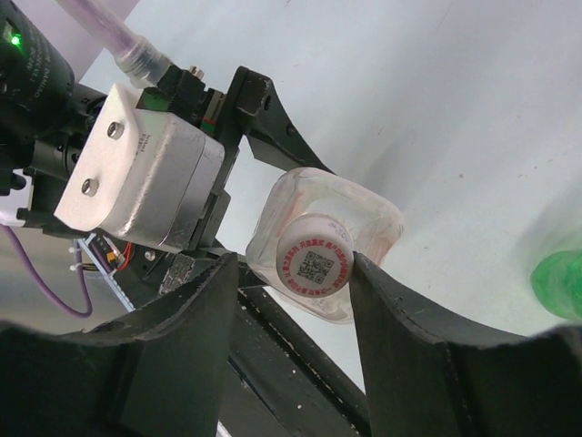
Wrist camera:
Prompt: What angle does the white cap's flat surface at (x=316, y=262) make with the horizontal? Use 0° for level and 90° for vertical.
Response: 28°

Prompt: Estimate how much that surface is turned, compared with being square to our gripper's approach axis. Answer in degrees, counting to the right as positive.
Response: -2

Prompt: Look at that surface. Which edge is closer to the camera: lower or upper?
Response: the upper edge

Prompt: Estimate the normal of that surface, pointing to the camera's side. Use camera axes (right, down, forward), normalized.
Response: [-0.05, 0.23, -0.97]

